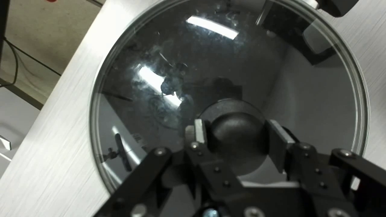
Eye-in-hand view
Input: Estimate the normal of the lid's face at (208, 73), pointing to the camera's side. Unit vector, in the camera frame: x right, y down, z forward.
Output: (-0.01, 0.12, -0.99)
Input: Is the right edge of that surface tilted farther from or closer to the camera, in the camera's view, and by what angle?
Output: Farther by 4 deg.
